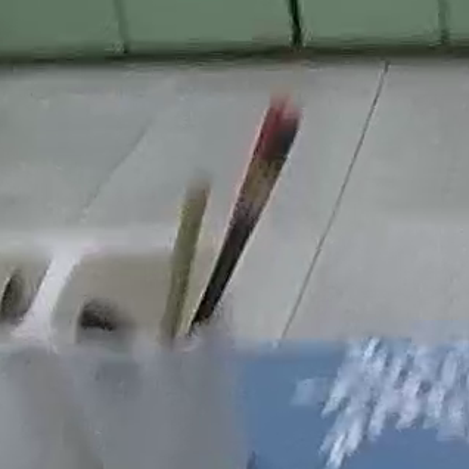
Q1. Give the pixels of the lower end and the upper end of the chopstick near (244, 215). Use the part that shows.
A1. (197, 330) and (291, 100)

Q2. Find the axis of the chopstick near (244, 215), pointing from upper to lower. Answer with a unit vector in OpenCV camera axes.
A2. x=-0.29, y=0.72, z=0.63

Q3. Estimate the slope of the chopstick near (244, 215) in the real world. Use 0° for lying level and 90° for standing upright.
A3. 64 degrees.

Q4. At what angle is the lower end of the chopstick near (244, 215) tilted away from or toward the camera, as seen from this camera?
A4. Away by 38 degrees.

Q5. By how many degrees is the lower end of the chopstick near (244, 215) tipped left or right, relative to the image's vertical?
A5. Left by 22 degrees.

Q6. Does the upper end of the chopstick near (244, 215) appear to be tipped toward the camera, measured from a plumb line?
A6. Yes.

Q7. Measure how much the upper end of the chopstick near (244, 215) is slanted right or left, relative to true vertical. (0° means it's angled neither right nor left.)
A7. Right by 24 degrees.

